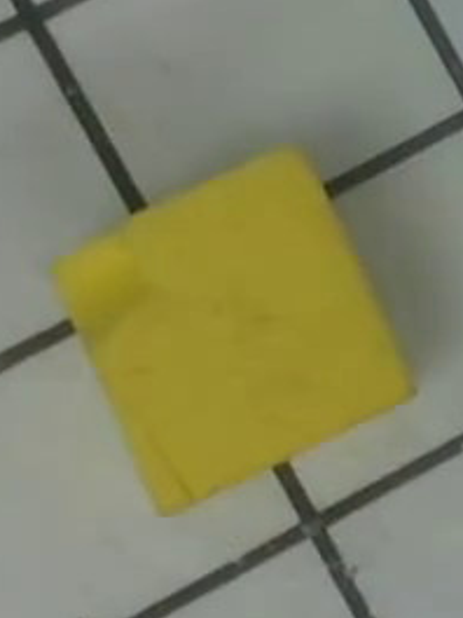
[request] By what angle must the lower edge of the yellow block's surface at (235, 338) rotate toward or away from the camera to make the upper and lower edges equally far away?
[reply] turn it away from the camera by 5°
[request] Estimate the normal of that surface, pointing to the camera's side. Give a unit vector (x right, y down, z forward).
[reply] [-0.03, -0.09, -1.00]
